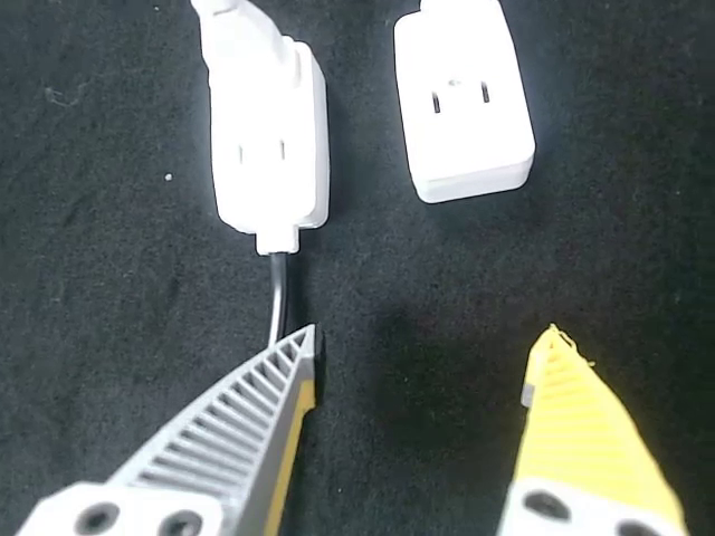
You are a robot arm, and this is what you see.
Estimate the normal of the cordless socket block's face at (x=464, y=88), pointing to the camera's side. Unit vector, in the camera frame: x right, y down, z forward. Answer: x=-0.19, y=-0.20, z=-0.96
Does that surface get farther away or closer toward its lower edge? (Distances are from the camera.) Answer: Closer.
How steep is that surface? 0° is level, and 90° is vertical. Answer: 5 degrees.
